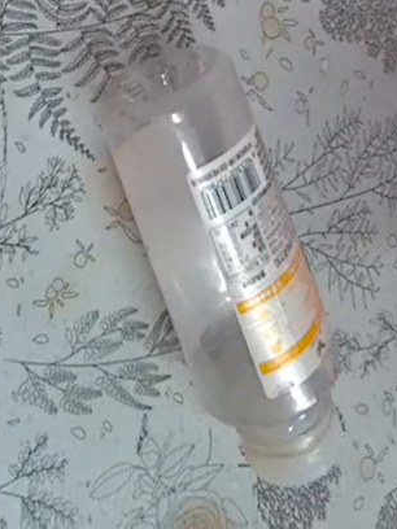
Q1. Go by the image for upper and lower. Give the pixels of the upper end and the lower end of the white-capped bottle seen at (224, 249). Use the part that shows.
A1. (157, 58) and (305, 481)

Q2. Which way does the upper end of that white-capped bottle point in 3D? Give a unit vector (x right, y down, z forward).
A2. (-0.31, -0.81, -0.50)

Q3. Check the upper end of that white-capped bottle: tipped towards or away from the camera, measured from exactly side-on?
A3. towards

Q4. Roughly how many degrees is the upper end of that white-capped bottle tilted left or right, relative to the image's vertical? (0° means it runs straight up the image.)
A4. left by 19°

